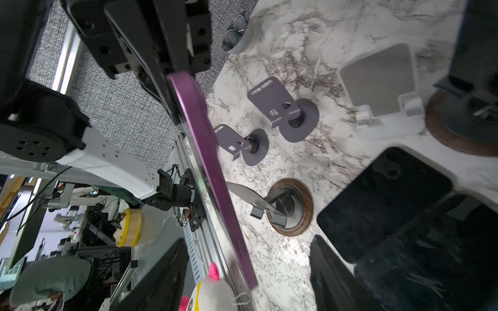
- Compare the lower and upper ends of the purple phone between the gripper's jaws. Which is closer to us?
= The upper end
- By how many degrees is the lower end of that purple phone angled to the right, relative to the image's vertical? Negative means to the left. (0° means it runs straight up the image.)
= 18
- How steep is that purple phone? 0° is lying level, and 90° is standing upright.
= 41 degrees
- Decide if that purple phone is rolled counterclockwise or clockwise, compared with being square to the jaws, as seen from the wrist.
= Counterclockwise
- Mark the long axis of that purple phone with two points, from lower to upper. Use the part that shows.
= 251,289 and 182,70
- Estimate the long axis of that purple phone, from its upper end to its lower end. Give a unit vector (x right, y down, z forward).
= [0.21, 0.88, 0.43]
